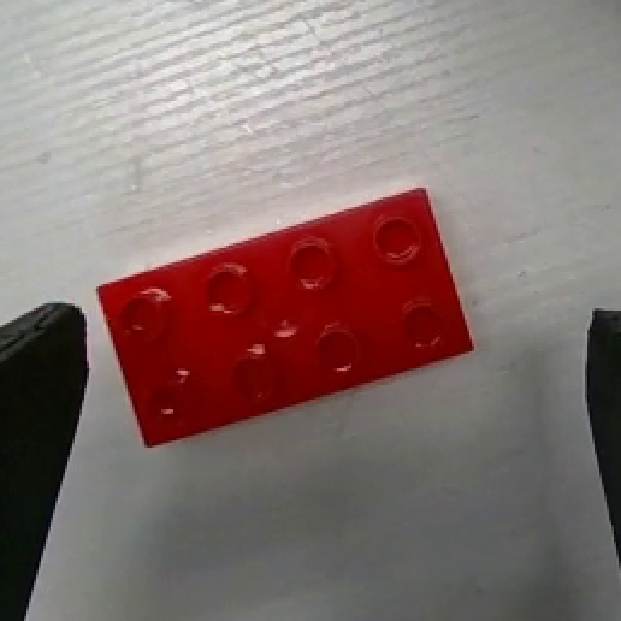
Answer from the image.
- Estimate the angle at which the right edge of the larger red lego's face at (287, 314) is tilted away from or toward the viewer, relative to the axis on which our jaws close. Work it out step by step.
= Normal (right, down, forward): x=-0.13, y=-0.01, z=-0.99
Line between the fingertips: x=1.00, y=0.00, z=-0.07
Result: toward by 3°
